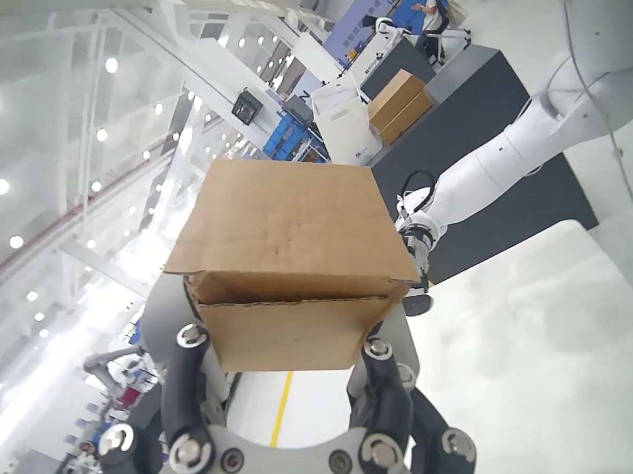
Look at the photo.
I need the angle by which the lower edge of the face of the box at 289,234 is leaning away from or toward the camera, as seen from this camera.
49° toward the camera
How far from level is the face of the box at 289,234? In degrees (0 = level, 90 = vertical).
58°
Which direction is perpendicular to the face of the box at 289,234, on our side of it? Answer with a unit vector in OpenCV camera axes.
[0.13, -0.74, -0.66]
